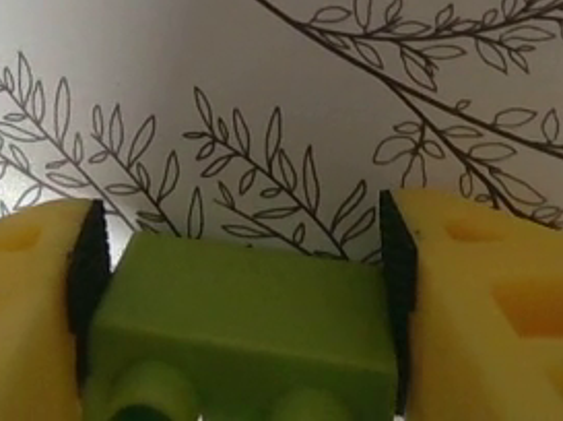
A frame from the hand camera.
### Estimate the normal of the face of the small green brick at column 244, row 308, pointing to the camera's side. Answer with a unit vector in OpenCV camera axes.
[0.09, -0.86, -0.51]

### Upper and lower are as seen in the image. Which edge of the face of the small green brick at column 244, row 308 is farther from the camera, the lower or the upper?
Upper.

